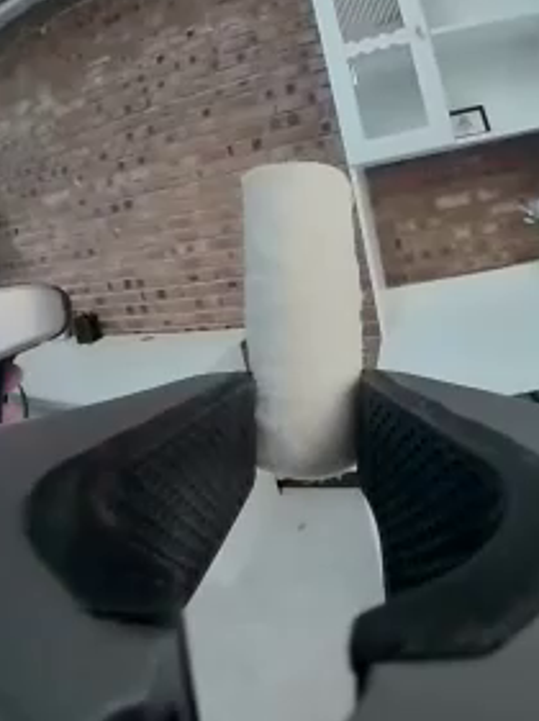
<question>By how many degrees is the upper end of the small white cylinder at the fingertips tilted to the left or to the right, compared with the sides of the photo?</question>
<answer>to the left by 2 degrees</answer>
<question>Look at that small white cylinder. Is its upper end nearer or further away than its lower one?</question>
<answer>nearer</answer>
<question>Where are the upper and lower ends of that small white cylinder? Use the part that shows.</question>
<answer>(295, 162) and (307, 479)</answer>
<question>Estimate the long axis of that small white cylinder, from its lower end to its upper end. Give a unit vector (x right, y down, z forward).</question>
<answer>(-0.04, -0.97, -0.23)</answer>
